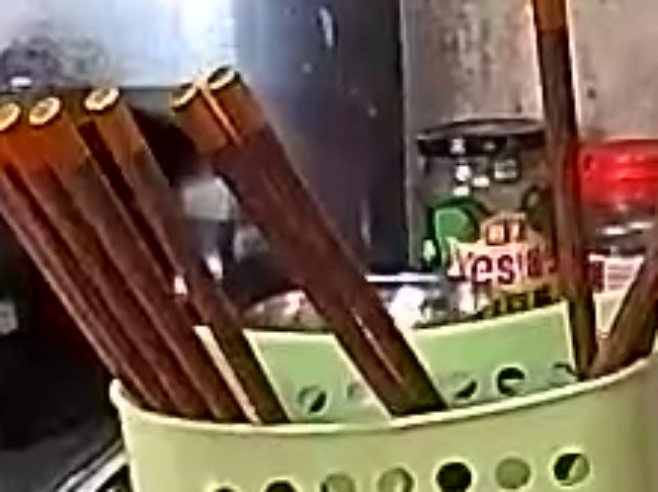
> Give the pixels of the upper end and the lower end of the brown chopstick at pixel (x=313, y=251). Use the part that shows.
(x=196, y=82) and (x=430, y=422)
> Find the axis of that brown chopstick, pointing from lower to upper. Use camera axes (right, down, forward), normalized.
x=-0.46, y=-0.68, z=-0.57
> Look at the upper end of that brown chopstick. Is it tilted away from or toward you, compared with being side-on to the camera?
toward
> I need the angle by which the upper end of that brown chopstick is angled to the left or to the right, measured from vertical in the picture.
35° left
